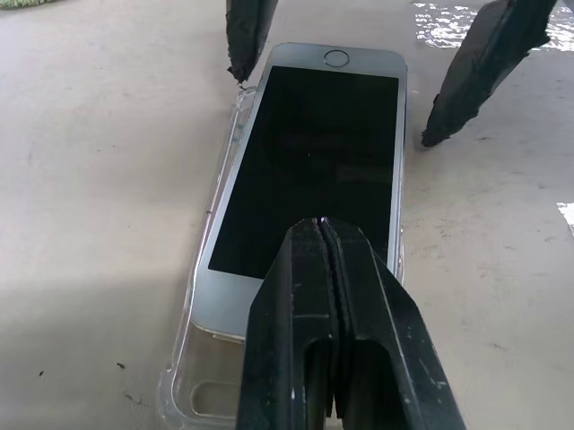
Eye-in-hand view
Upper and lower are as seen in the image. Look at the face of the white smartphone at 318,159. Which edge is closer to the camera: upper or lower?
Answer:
Lower.
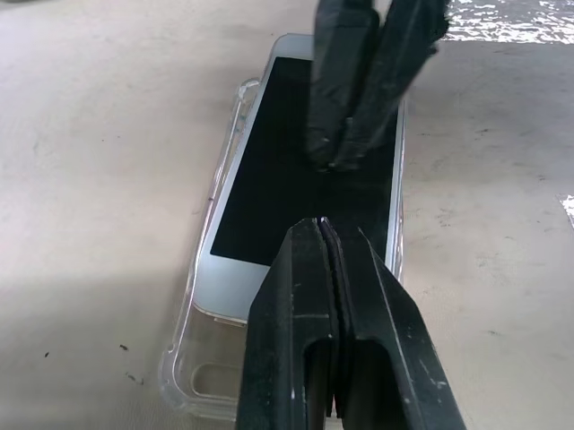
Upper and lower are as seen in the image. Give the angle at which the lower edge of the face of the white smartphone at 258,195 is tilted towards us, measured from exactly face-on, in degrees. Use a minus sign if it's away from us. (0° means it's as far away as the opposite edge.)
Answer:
38
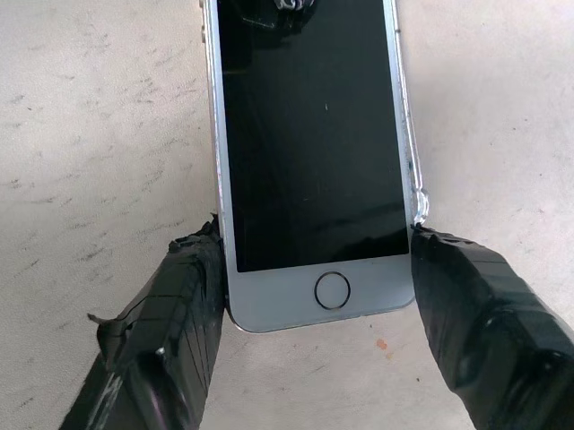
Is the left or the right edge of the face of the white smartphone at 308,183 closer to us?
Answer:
Left.
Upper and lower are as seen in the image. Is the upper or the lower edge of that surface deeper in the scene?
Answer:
Upper.
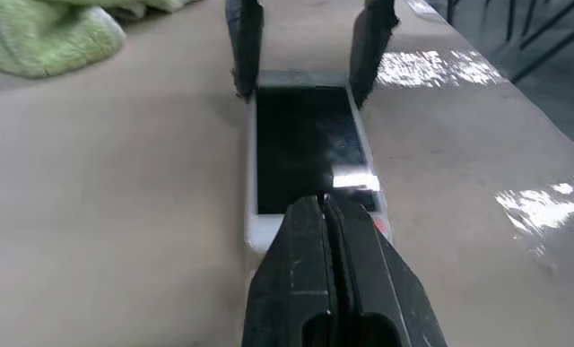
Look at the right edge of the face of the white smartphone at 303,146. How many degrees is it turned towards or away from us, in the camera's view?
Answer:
Away by 5 degrees.
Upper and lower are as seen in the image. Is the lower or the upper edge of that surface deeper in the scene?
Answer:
Upper.
